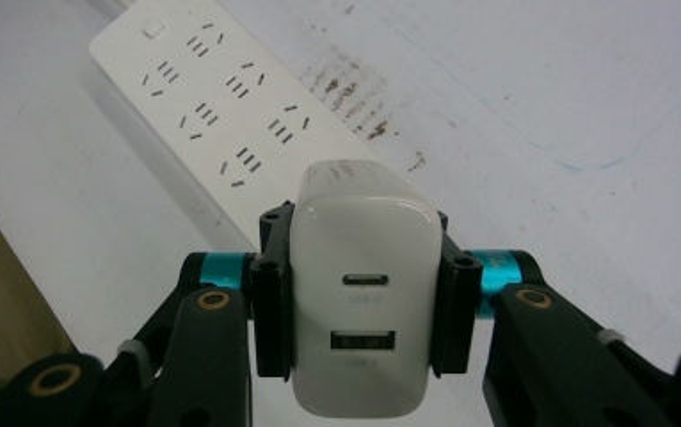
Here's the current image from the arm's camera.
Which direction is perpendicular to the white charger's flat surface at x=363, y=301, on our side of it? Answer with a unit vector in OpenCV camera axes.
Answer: [0.06, 0.26, -0.96]
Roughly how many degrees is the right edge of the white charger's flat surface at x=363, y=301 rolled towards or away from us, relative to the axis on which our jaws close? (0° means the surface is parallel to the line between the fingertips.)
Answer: towards by 1°
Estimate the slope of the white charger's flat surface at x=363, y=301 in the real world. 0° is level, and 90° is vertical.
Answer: 28°
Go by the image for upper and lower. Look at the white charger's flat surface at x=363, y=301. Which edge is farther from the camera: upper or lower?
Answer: lower
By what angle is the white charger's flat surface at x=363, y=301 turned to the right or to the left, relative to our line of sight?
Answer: right by 7°
